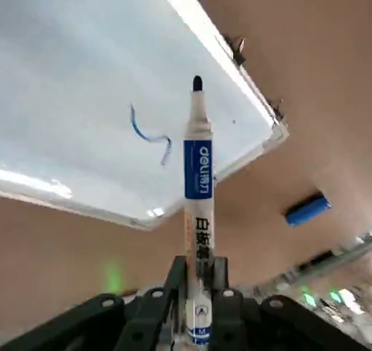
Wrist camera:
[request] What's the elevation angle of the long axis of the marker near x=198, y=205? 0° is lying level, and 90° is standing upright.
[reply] 45 degrees.
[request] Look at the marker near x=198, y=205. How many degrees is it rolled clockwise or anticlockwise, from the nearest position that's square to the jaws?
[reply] 1 degree clockwise.
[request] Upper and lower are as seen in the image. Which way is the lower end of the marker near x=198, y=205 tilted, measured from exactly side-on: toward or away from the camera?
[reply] Away.
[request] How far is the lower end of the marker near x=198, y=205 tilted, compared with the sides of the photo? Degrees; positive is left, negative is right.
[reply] 0
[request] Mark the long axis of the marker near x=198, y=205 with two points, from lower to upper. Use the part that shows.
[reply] x=199, y=345 and x=198, y=76
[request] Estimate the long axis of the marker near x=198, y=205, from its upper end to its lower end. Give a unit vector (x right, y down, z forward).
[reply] (0.01, 1.00, 0.10)
